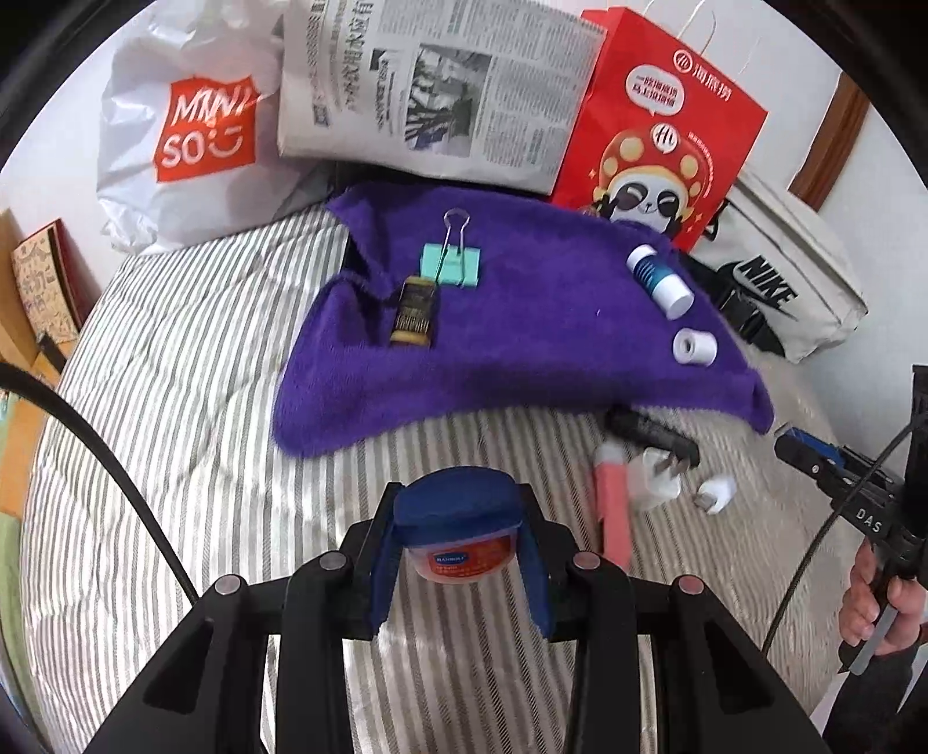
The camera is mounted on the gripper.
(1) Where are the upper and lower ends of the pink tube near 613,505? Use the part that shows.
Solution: 604,439 and 618,572
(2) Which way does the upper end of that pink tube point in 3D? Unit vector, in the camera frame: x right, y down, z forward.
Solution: [0.07, -0.76, 0.64]
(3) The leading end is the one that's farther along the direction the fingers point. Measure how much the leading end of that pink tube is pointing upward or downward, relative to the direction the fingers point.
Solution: 39 deg upward.
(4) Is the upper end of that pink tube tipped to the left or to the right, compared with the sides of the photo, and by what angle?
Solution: 6 deg to the left.
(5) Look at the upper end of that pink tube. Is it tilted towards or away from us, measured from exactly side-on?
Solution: Away from us.
